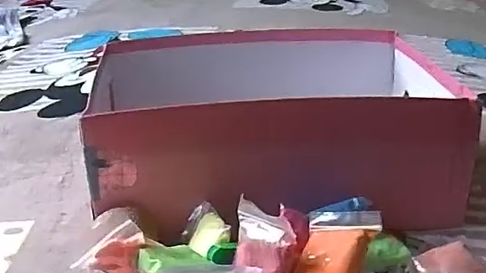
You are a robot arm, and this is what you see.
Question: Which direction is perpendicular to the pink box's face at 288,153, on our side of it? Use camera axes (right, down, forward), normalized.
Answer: [0.10, 0.36, -0.93]

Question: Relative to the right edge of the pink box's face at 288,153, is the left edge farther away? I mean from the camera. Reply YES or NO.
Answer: NO

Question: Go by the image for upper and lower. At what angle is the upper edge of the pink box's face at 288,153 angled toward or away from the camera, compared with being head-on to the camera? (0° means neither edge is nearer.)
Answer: 23 degrees toward

